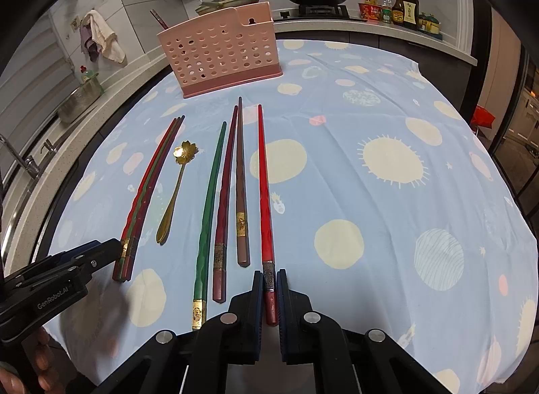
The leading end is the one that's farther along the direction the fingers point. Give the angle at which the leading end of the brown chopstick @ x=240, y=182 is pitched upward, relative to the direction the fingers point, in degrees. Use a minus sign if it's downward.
45
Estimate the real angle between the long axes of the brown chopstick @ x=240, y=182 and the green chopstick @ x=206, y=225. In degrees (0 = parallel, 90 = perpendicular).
4 degrees
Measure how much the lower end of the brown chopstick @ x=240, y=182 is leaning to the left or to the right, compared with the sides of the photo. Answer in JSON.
{"direction": "right", "degrees": 2}
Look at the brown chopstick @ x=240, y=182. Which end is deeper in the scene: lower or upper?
upper
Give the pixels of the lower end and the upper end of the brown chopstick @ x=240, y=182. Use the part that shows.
x=244, y=267 and x=240, y=97
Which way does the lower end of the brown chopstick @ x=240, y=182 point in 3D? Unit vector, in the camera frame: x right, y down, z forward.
[0.11, 0.78, -0.62]
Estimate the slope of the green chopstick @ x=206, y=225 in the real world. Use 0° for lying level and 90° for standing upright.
1 degree
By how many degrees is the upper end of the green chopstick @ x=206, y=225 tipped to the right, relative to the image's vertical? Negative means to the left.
7
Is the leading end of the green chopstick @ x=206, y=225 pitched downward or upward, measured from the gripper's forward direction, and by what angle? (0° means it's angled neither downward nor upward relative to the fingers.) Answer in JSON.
{"direction": "up", "degrees": 45}
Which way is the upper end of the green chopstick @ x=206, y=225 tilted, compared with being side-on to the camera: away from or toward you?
away
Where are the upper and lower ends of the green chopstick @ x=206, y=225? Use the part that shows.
x=225, y=121 and x=199, y=330
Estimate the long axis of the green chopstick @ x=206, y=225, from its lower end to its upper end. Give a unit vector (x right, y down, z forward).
[-0.04, -0.78, 0.62]
